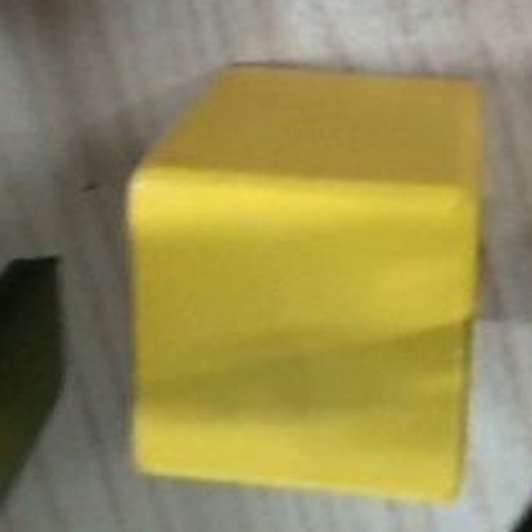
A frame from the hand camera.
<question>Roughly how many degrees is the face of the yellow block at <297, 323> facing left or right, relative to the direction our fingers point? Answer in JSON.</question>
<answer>{"direction": "left", "degrees": 8}</answer>
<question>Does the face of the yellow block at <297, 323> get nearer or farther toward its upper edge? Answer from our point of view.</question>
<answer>Nearer.</answer>
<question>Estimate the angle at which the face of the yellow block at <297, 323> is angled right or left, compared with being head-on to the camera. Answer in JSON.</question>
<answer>{"direction": "left", "degrees": 13}</answer>
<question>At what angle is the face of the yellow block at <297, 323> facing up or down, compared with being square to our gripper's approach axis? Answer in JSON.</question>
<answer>{"direction": "down", "degrees": 3}</answer>
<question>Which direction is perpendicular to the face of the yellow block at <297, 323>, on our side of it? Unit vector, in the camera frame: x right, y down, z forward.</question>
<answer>(-0.23, 0.47, -0.85)</answer>
